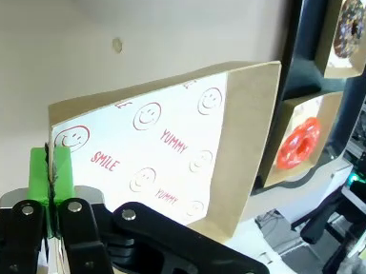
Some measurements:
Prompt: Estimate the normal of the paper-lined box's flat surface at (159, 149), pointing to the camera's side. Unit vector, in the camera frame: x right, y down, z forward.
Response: (0.60, 0.48, -0.64)

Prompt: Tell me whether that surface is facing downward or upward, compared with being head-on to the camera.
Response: down

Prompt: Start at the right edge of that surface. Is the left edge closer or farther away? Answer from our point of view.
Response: closer

